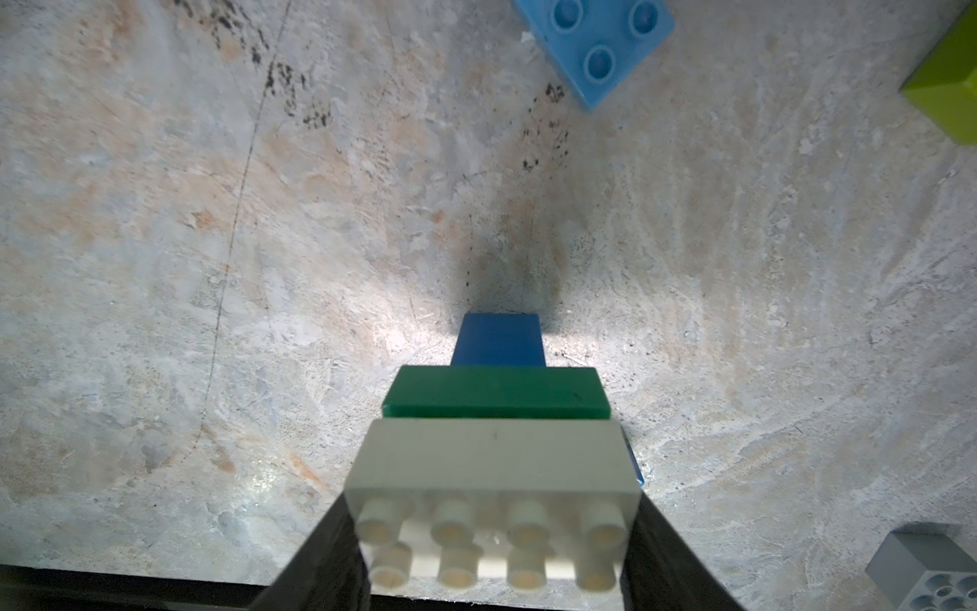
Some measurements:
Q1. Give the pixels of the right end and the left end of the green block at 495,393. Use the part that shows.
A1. 608,393 and 383,392

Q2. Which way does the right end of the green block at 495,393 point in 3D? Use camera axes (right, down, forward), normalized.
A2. [1.00, 0.00, -0.02]

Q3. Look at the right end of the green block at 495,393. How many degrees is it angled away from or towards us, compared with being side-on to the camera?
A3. 0 degrees

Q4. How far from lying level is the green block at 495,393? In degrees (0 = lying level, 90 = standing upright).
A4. 2 degrees

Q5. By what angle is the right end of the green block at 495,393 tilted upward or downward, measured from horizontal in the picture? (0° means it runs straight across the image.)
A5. 0 degrees

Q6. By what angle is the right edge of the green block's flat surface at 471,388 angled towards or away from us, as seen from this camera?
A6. 5 degrees towards us

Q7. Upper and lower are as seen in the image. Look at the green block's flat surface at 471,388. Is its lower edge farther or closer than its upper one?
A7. Closer

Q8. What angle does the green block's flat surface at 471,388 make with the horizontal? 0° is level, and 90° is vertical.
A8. 84 degrees

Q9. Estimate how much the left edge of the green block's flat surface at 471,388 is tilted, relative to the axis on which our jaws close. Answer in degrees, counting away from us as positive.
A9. 1

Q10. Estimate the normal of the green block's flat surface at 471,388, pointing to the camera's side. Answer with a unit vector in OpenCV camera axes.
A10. [-0.03, -0.87, -0.49]

